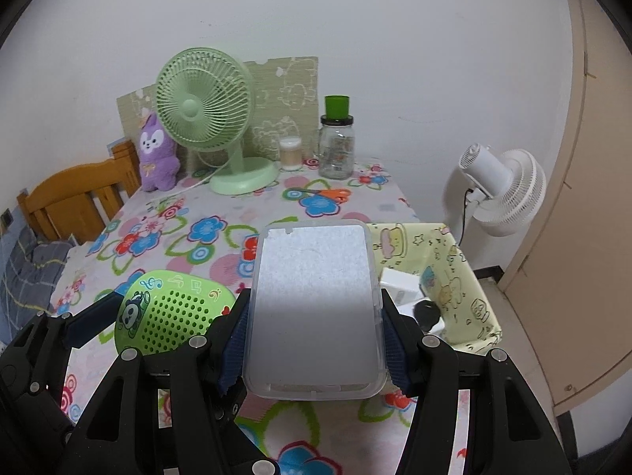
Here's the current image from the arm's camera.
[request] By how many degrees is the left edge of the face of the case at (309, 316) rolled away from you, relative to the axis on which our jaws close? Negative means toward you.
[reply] 6
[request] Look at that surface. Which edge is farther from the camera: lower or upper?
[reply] the upper edge
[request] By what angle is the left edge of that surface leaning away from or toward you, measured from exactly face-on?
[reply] away from me by 7 degrees
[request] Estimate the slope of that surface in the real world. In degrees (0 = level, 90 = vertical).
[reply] 15 degrees
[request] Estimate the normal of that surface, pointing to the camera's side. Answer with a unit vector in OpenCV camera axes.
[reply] x=-0.09, y=-0.57, z=-0.82
